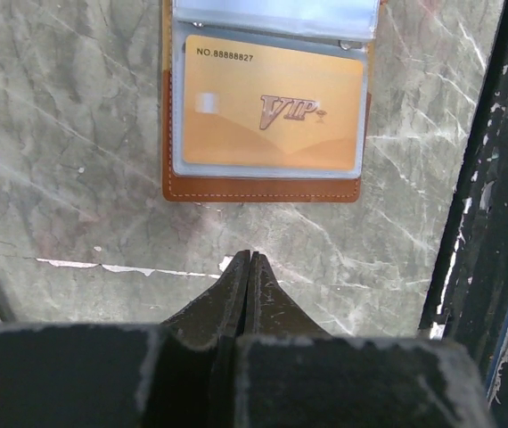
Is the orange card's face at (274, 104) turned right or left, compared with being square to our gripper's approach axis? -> right
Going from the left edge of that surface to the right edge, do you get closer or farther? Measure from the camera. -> farther
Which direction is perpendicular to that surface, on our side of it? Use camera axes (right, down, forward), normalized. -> x=0.26, y=0.15, z=-0.95
